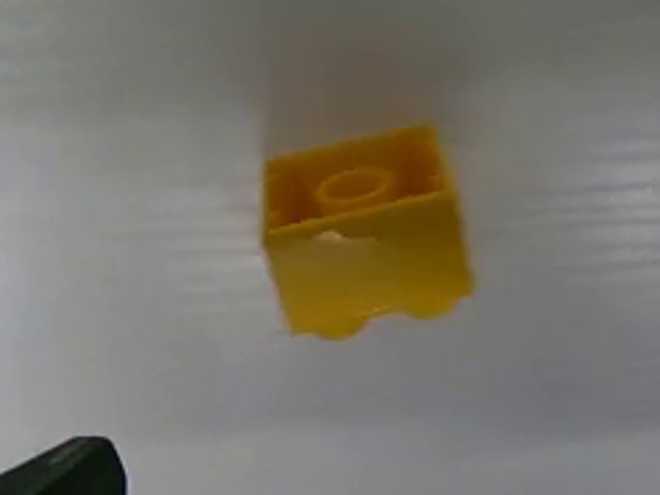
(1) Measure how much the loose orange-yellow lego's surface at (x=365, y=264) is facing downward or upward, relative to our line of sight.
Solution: down by 26°
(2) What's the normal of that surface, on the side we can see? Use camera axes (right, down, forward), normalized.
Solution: [0.06, 0.42, -0.90]
